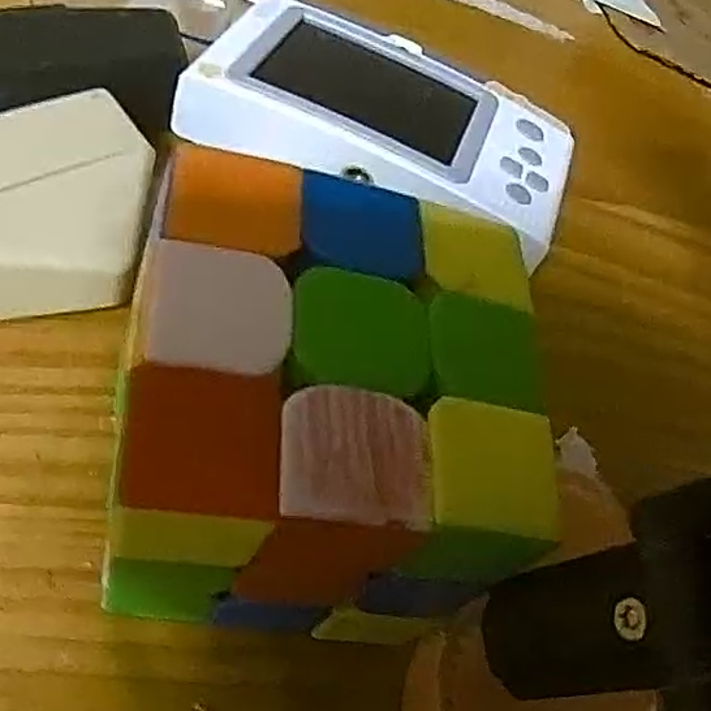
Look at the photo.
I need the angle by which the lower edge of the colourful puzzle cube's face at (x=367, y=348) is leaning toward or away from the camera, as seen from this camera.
Toward by 33 degrees
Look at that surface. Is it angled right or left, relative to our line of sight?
Right
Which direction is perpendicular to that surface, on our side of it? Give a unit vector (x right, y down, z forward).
[0.32, -0.51, -0.80]
